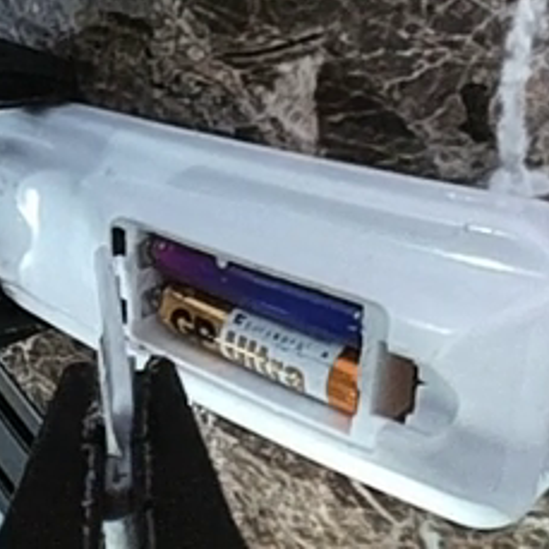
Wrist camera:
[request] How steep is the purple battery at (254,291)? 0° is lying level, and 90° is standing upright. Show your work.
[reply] Ends: left (144,249); right (365,330)
Axis, right to left (right, down, forward): x=-0.80, y=-0.28, z=0.53
Up: x=-0.62, y=0.30, z=-0.72
Result: 2°
